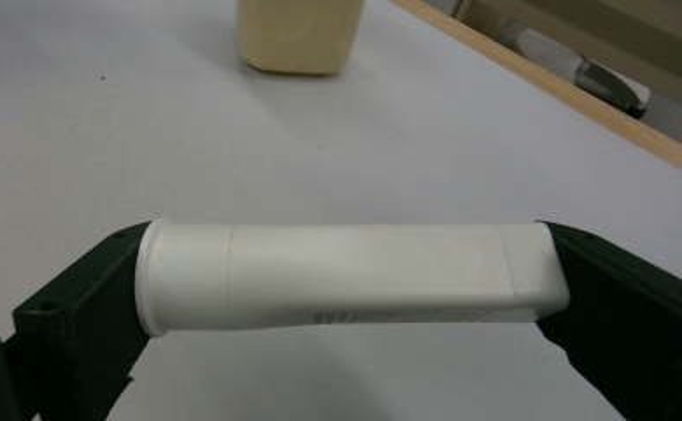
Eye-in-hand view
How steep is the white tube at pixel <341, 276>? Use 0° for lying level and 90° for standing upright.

10°

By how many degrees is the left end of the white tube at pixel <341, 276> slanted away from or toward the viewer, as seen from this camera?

toward the viewer by 6°

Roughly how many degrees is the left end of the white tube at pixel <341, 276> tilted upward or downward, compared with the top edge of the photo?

0°

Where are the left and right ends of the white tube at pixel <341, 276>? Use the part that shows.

<136, 277> and <565, 274>

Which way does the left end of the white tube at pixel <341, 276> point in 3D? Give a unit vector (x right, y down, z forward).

x=-1.00, y=0.01, z=-0.08

